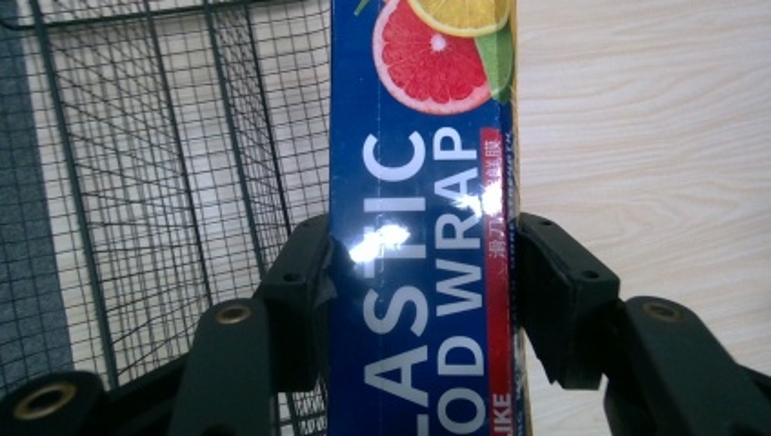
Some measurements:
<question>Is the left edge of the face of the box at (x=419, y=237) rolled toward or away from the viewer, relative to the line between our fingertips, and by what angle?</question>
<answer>4 degrees away</answer>
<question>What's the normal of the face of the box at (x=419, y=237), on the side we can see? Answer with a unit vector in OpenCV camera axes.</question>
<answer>[-0.07, -0.13, -0.99]</answer>
